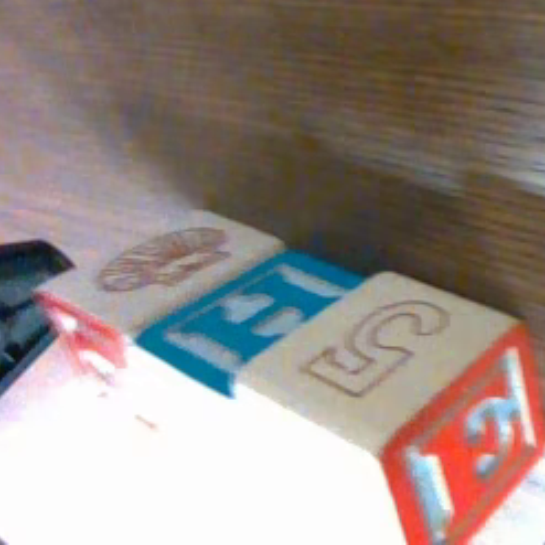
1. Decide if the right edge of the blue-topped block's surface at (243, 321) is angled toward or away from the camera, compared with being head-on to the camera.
toward
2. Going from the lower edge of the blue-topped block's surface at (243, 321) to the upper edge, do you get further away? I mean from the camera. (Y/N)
Y
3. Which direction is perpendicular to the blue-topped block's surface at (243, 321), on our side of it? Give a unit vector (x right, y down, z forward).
[-0.31, -0.82, -0.49]
